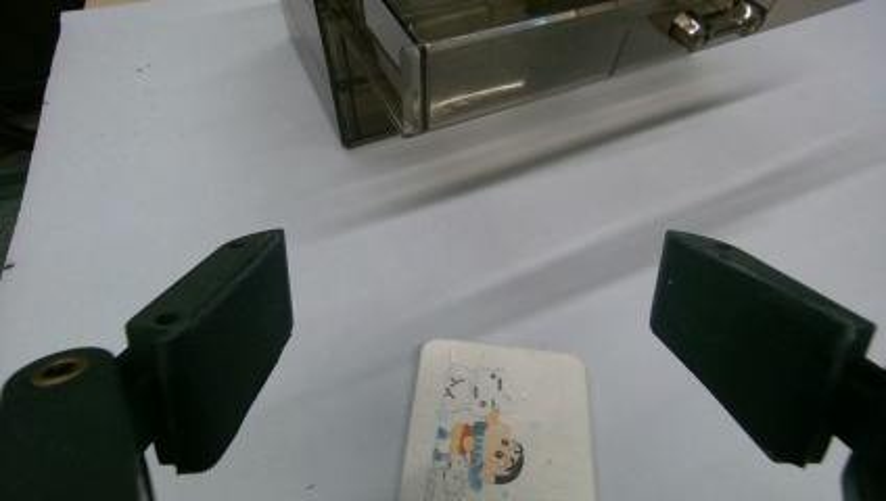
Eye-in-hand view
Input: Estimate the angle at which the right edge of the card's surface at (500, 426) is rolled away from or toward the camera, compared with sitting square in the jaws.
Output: 0 degrees
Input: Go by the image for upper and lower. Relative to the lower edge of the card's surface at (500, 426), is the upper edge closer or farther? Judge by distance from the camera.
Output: Farther
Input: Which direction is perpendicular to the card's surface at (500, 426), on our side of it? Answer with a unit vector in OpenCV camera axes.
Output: (0.01, -0.60, -0.80)
